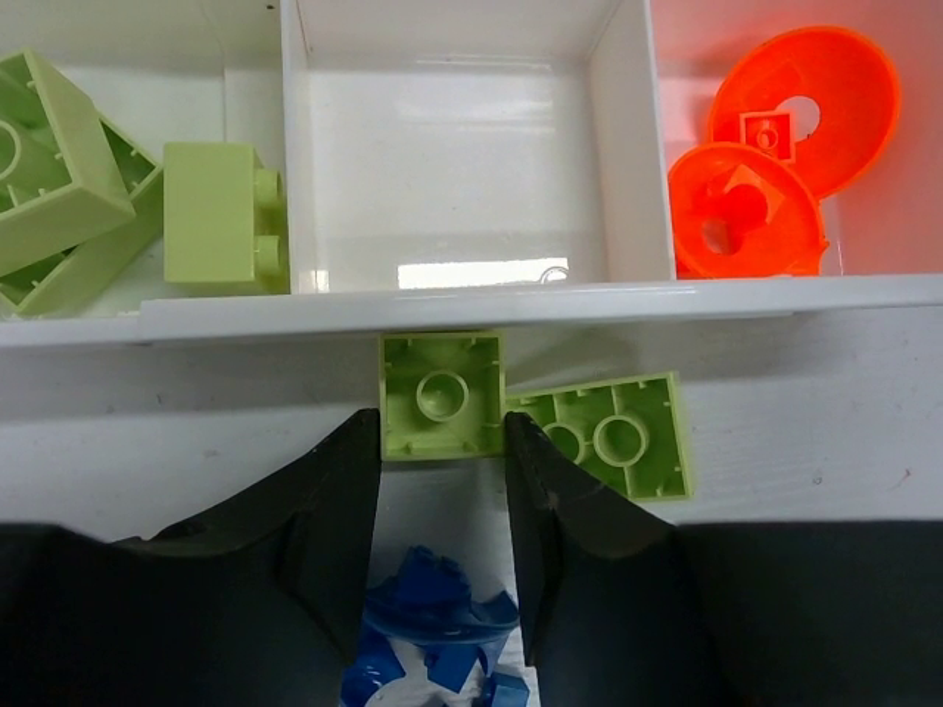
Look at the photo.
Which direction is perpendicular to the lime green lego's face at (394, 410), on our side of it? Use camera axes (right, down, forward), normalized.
[0.09, -0.08, -0.99]
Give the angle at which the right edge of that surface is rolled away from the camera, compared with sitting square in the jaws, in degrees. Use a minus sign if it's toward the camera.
6
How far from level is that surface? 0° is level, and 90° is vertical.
3°
